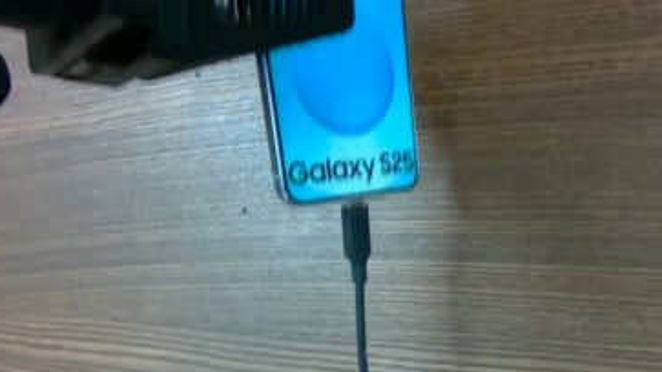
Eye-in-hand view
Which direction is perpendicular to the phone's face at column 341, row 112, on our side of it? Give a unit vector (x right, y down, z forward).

x=0.43, y=0.01, z=-0.90

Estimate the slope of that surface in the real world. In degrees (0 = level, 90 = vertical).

54°.

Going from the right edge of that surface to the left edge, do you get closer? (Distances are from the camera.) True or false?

True.

